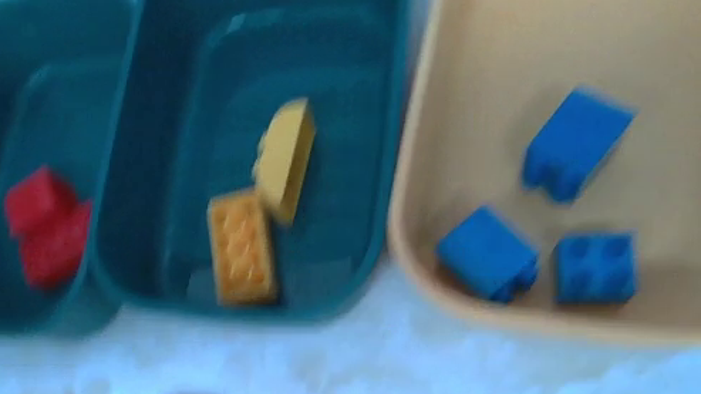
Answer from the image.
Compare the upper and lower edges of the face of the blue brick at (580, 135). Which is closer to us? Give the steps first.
Normal (right, down, forward): [-0.18, -0.41, -0.89]
Result: lower
